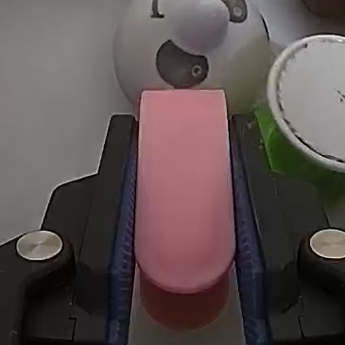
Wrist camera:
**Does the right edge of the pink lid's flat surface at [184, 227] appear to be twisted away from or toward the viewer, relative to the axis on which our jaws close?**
Away from the viewer

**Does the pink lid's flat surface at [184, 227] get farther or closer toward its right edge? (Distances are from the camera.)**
Farther

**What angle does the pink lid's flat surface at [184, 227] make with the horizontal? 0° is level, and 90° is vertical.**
13°

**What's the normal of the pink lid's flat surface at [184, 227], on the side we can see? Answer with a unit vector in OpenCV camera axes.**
(0.16, -0.15, -0.98)

